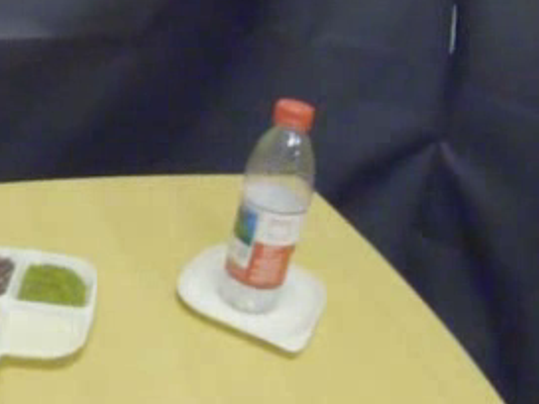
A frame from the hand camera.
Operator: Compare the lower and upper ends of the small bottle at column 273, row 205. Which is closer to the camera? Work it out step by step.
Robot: Ends: lower column 243, row 312; upper column 294, row 99
Axis, upper to lower (right, down, forward): x=-0.24, y=0.94, z=0.26
Result: The upper end
